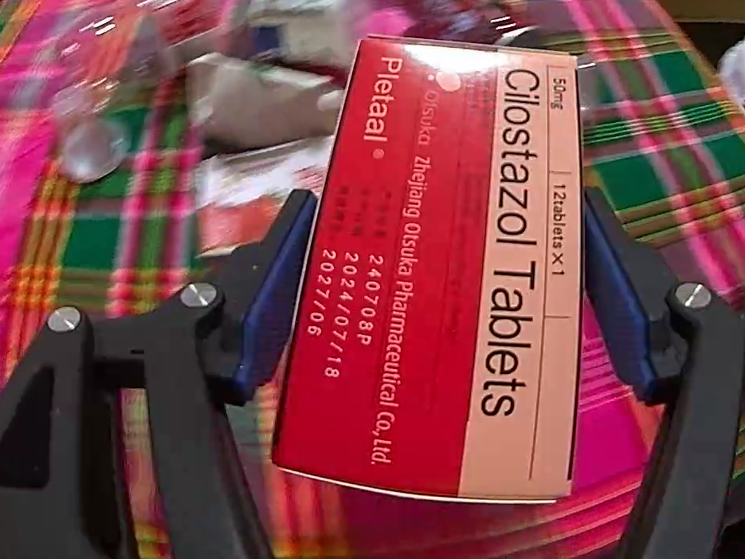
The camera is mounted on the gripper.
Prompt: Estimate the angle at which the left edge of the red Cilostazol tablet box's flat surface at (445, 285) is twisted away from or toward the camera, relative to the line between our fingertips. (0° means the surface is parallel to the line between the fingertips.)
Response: 1 deg away

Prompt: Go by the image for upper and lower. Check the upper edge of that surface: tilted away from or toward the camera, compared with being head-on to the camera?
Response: away

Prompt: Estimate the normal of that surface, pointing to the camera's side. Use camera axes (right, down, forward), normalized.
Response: x=-0.13, y=-0.24, z=-0.96

